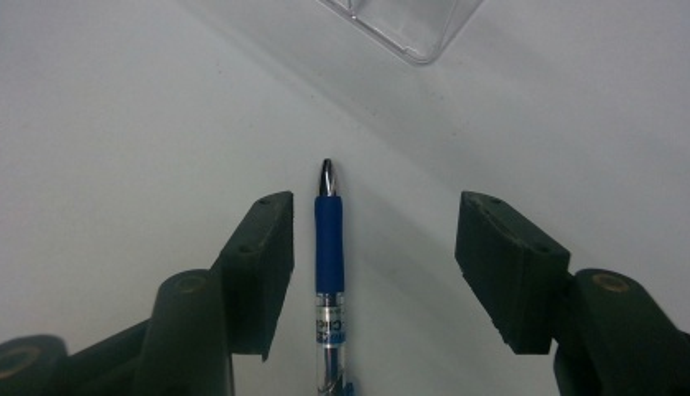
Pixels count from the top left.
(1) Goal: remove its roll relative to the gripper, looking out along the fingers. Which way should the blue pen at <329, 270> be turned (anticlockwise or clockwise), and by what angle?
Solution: turn it 2 deg clockwise
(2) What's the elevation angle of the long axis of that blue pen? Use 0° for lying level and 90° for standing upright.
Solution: 0 deg
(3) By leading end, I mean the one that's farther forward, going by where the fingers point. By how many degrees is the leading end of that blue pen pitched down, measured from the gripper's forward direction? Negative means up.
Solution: -64
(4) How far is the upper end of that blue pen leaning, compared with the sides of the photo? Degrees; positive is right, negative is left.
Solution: -2
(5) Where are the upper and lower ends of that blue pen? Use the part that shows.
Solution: <326, 159> and <333, 395>
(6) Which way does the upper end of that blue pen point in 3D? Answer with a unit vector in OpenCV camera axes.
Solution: [-0.03, -0.99, 0.14]
